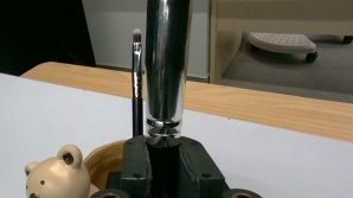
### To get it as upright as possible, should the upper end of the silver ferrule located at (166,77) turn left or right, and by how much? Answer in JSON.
{"turn": "left", "degrees": 8}

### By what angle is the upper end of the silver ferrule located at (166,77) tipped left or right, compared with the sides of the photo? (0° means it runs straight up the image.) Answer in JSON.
{"direction": "right", "degrees": 3}

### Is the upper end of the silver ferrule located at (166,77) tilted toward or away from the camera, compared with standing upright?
Away.

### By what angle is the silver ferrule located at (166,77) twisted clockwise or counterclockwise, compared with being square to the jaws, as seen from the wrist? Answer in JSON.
{"direction": "none", "degrees": 0}

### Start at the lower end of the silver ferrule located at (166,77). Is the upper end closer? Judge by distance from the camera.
Yes.

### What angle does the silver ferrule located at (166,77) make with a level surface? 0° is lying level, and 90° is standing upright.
73 degrees.

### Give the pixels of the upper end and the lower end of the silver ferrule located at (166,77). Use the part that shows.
(170,0) and (162,145)

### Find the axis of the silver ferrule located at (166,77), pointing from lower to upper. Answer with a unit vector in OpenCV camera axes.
x=0.06, y=-0.95, z=-0.29

